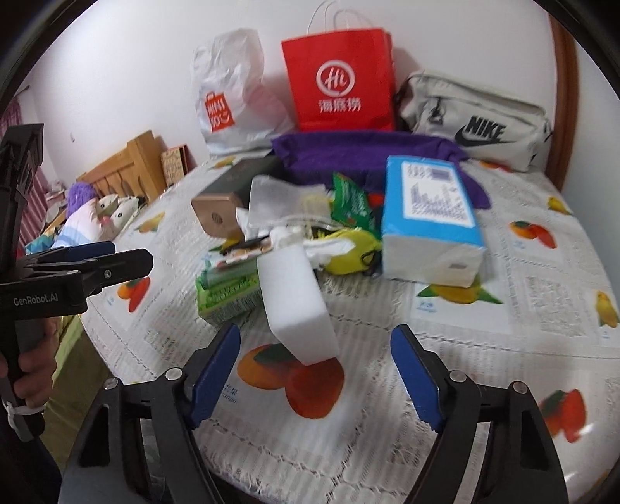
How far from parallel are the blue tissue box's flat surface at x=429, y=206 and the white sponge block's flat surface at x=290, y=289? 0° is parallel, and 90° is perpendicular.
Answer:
7°
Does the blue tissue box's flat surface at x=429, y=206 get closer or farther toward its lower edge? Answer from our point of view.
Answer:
closer
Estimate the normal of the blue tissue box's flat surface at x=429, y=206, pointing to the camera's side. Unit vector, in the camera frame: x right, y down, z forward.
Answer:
[-0.16, -0.69, -0.70]
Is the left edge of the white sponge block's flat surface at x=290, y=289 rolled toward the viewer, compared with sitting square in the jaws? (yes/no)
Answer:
no
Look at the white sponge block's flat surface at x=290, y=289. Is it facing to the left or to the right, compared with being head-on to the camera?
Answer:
left
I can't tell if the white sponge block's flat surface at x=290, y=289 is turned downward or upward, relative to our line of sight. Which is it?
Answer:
up
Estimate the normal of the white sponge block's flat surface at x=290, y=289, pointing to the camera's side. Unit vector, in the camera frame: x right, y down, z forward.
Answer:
[-0.16, -0.60, -0.79]
